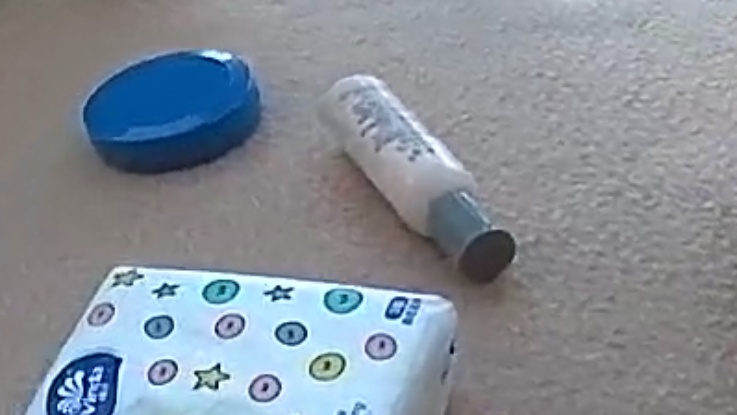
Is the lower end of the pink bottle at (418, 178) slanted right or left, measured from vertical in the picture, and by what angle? 40° right.
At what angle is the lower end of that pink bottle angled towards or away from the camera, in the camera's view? 43° towards the camera.
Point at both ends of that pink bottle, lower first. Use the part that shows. (497, 277) and (336, 82)
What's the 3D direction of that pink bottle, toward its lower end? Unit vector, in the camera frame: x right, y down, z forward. x=0.43, y=0.60, z=-0.68
